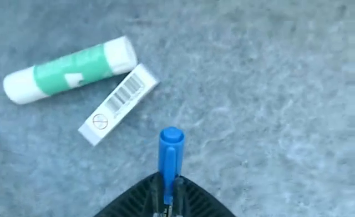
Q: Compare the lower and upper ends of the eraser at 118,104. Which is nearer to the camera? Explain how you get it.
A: Ends: upper 149,71; lower 85,139
Axis, lower to upper (right, down, forward): (0.70, -0.68, -0.21)
Result: upper
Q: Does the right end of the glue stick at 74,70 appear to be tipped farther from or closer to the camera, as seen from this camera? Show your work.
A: Ends: right 134,49; left 6,94
Axis, left to right (right, down, forward): (0.95, -0.29, -0.14)
Result: closer
